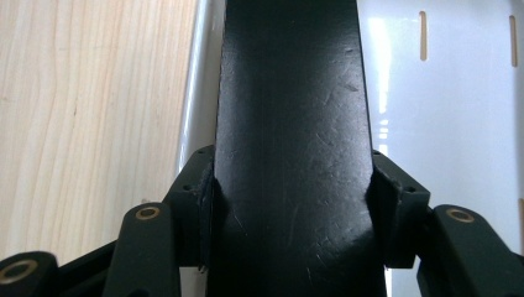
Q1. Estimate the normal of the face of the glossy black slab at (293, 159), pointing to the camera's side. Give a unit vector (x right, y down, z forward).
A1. (-0.03, -0.29, -0.96)

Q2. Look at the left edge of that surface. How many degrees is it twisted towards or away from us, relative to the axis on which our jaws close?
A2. 2 deg away

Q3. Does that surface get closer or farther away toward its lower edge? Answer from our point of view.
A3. Closer

